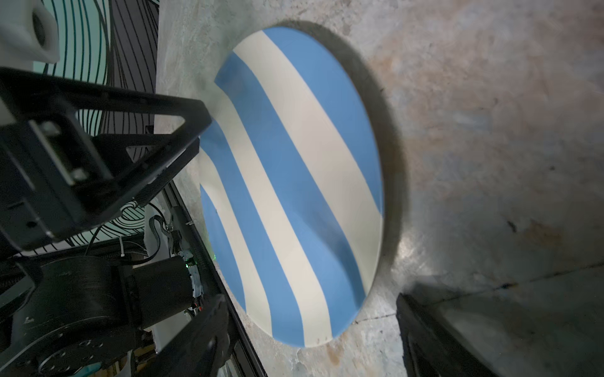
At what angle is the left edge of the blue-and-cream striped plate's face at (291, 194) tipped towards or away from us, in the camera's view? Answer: Away from us by 47 degrees
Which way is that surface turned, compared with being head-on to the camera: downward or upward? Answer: Downward
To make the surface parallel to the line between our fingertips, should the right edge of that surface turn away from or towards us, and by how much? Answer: Turn it away from us by 42 degrees
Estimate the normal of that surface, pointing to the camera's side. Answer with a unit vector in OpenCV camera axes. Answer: x=-0.69, y=0.11, z=-0.71
